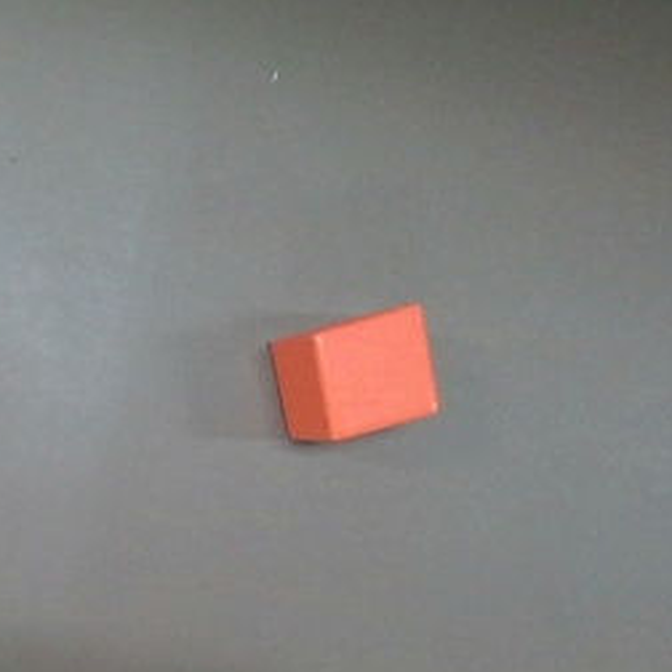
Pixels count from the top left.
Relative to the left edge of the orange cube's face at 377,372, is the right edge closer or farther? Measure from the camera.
farther

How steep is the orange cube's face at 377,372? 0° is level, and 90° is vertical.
3°

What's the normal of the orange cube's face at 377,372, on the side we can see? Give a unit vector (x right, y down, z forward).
x=0.46, y=-0.08, z=-0.88

